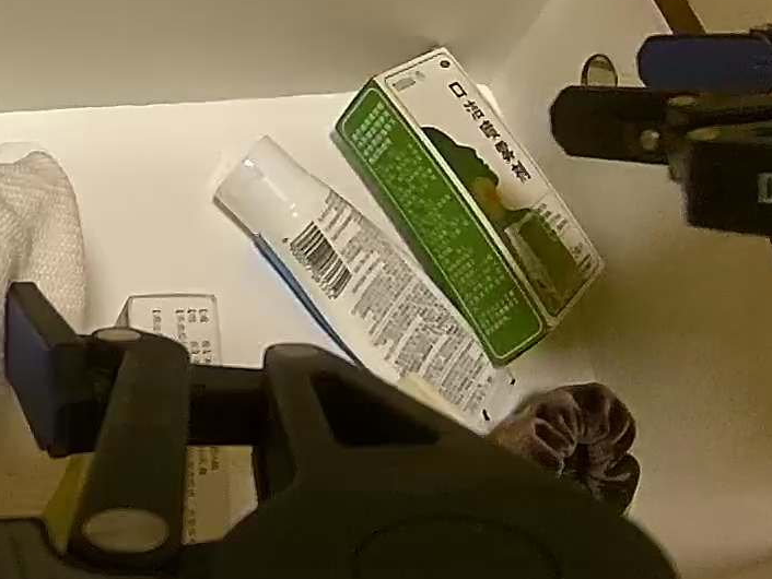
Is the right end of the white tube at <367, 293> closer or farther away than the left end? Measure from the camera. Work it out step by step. Ends: right <492, 423>; left <234, 166>
Axis, left to right (right, down, forward): x=0.69, y=0.66, z=0.30
Result: farther away
